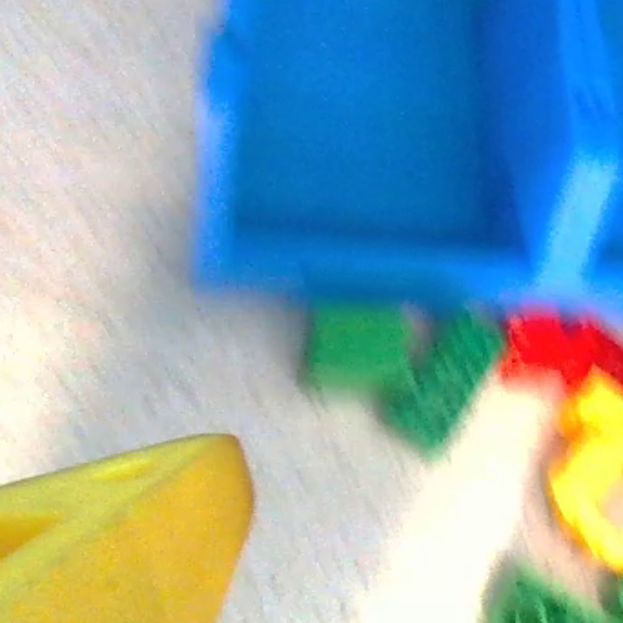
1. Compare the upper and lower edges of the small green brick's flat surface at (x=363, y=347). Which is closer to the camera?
Lower.
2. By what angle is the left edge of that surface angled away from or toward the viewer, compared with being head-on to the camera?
10 degrees toward.
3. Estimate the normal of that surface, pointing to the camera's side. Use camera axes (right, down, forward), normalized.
[0.11, -0.32, -0.94]
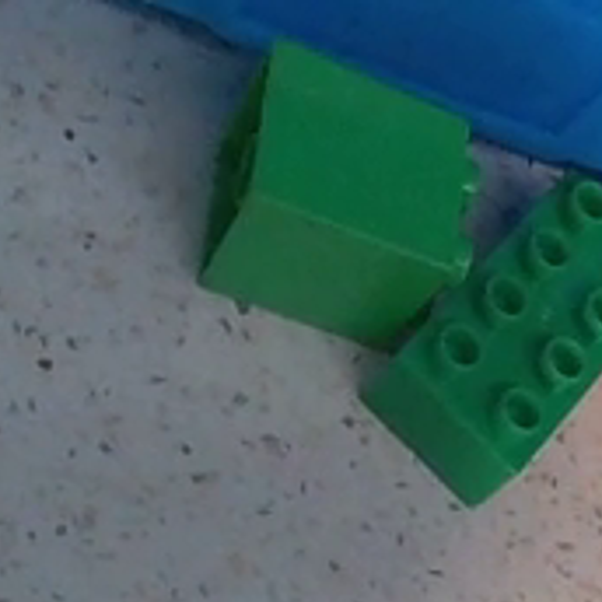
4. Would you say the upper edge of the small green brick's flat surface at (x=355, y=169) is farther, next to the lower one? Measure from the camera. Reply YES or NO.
YES
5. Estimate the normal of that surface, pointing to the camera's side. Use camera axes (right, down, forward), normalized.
[0.35, -0.44, -0.83]
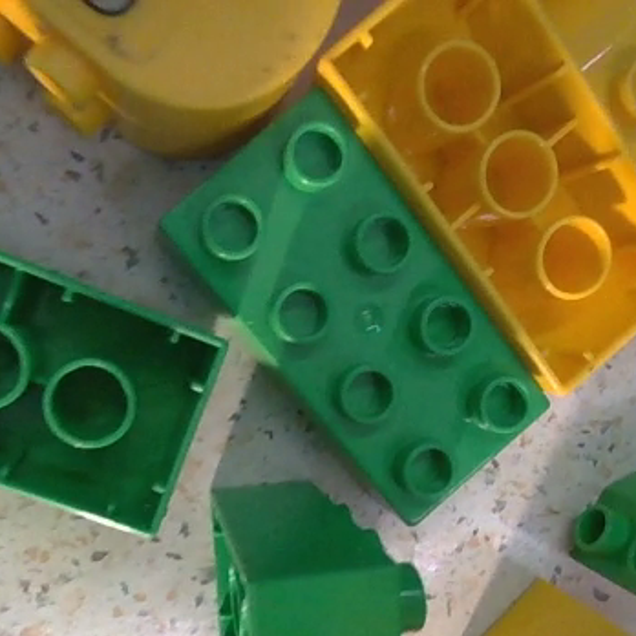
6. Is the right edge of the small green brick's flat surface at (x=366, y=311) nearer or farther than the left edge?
Farther.
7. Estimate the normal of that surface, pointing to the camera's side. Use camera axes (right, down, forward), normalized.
[0.22, 0.04, -0.97]
